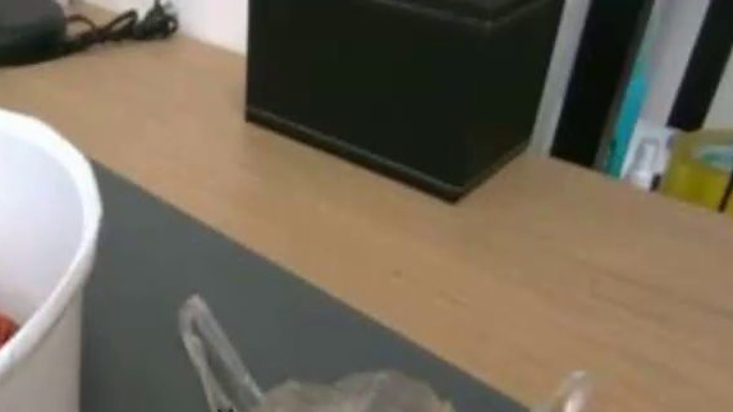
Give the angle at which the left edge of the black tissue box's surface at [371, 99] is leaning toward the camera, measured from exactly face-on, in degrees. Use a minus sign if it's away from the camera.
-34
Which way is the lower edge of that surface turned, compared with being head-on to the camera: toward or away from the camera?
Away from the camera.
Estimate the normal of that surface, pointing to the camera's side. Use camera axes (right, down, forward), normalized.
x=-0.53, y=0.37, z=-0.76
